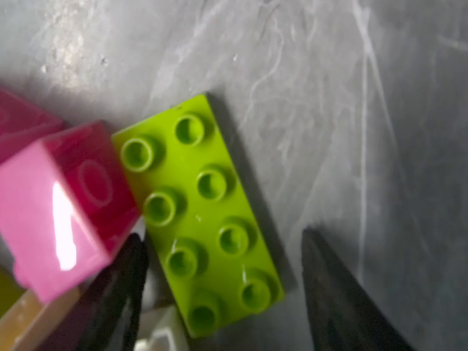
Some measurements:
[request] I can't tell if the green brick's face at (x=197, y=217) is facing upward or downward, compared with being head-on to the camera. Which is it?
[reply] Down.
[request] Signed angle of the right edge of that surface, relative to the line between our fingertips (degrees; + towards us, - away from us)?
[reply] 0
